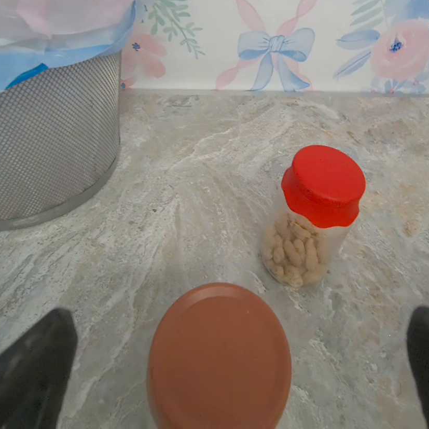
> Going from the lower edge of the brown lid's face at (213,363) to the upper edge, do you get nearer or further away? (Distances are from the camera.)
further away
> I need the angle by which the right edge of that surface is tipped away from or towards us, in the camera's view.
away by 8 degrees
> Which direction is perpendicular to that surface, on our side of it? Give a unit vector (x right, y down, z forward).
[0.13, -0.61, -0.78]
